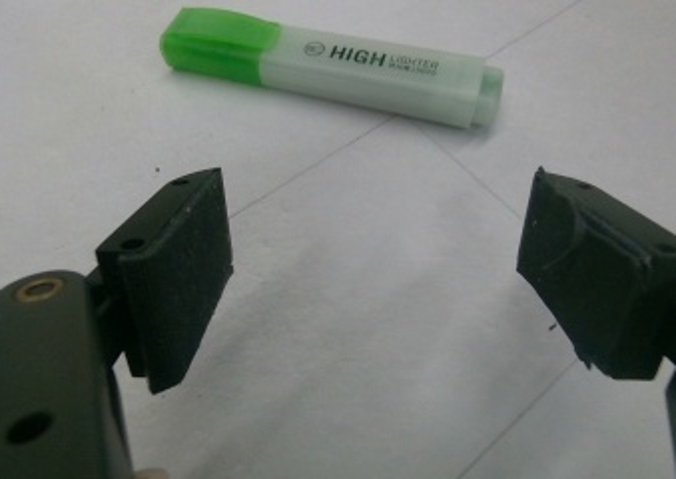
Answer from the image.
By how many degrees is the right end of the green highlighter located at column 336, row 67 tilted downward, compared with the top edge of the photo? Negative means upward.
11
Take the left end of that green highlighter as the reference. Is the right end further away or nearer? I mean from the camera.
Nearer
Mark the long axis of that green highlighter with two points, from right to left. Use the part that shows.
column 500, row 99 and column 162, row 35
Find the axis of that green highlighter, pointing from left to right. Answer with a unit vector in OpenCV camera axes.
(0.95, 0.24, -0.17)
